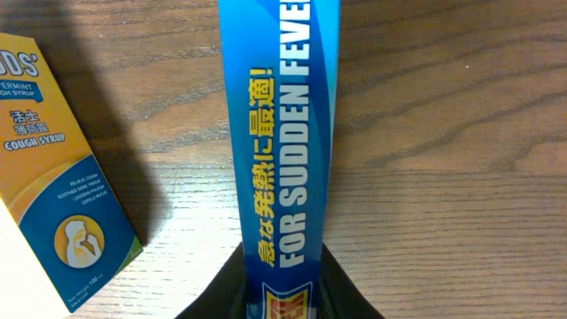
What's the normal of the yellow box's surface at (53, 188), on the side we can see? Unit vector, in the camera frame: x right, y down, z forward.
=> (0.91, -0.34, -0.22)
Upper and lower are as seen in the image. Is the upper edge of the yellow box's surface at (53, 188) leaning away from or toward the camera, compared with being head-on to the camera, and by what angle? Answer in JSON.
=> {"direction": "away", "degrees": 21}
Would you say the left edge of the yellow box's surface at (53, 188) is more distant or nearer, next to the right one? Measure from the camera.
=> Nearer.
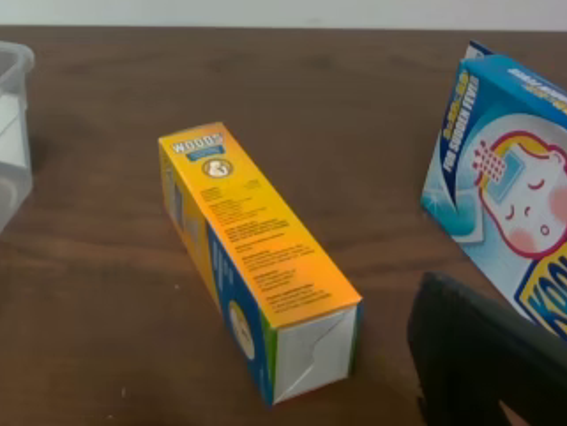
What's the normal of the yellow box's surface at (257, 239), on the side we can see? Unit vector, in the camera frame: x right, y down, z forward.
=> (0.07, -0.74, -0.67)
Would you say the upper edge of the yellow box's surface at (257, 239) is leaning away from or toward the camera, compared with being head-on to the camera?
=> Away.
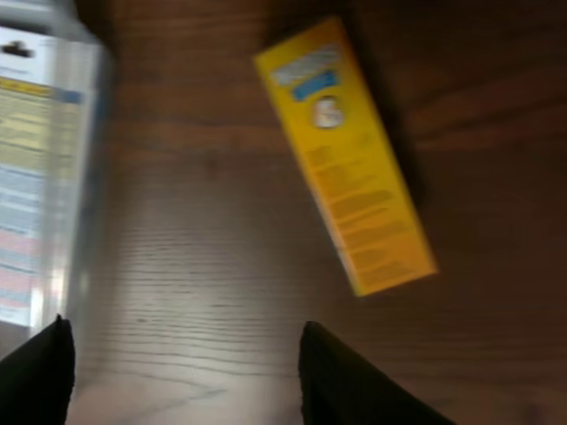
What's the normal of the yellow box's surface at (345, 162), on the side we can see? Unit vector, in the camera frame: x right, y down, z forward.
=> (0.08, 0.24, -0.97)
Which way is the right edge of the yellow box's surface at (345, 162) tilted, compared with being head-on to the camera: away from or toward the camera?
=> Away.
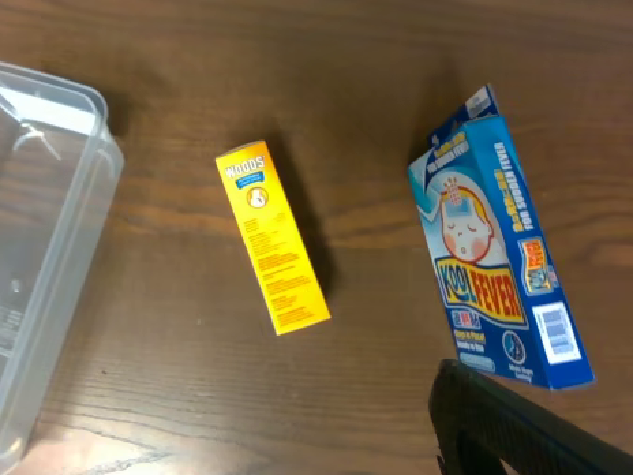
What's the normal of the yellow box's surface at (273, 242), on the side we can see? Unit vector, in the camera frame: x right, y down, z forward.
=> (0.11, -0.12, -0.99)
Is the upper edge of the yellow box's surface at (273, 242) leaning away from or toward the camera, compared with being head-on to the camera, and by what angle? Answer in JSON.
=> {"direction": "away", "degrees": 6}
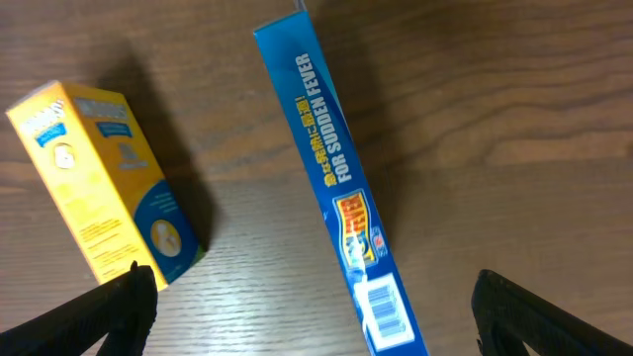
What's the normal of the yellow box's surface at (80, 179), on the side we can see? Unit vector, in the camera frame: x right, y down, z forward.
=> (-0.06, 0.10, -0.99)
